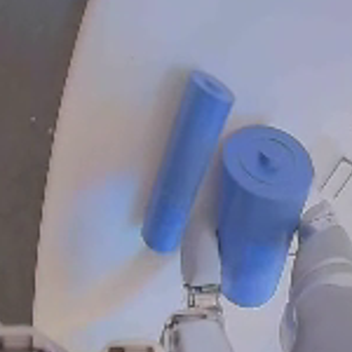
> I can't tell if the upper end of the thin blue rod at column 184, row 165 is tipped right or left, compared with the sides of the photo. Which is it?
right
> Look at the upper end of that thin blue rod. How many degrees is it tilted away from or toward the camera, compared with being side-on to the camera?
28 degrees toward the camera
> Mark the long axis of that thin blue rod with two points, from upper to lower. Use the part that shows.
column 216, row 80 and column 156, row 251
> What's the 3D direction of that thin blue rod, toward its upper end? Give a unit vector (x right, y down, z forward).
x=0.33, y=-0.81, z=-0.48
